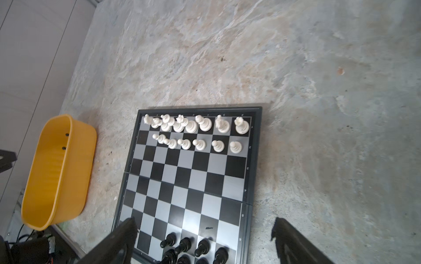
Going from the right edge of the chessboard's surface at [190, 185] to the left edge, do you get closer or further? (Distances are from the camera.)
Further
